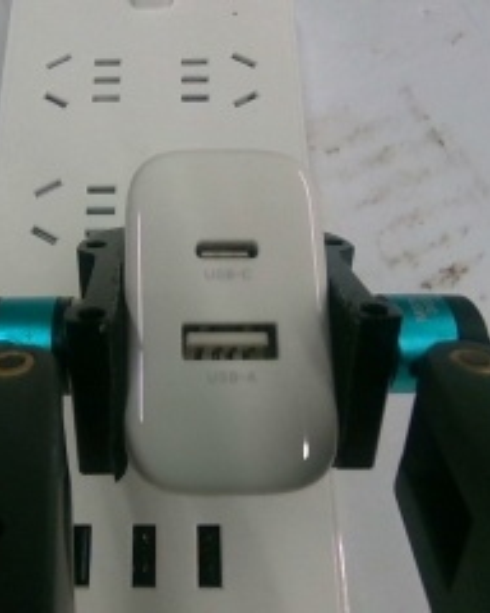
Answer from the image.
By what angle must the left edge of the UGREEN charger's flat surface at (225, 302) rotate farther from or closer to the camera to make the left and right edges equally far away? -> turn it 4 degrees farther from the camera
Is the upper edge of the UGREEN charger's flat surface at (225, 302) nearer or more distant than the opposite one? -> more distant
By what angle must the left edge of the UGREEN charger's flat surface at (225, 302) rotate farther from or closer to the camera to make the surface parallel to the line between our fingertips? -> turn it 2 degrees closer to the camera
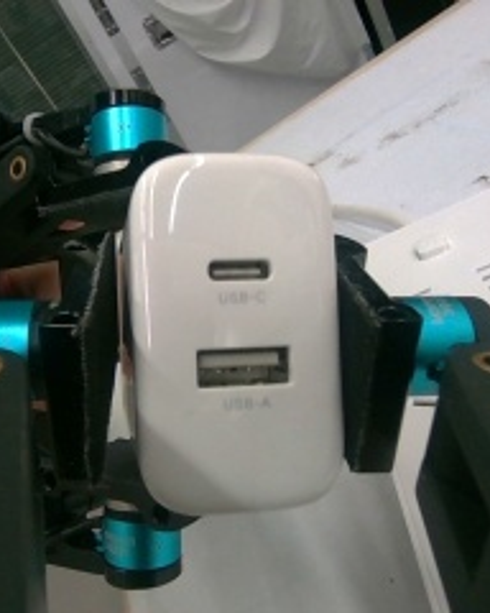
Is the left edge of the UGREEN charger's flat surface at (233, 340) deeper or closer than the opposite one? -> closer
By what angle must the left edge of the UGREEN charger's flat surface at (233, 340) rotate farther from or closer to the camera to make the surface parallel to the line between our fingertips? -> turn it 5 degrees farther from the camera
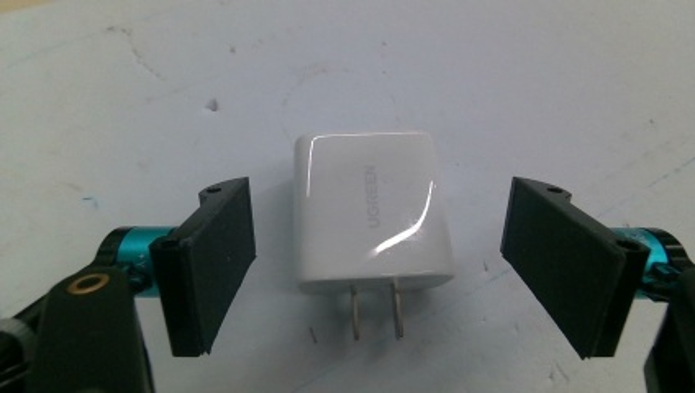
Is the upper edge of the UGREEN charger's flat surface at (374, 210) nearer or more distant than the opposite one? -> more distant
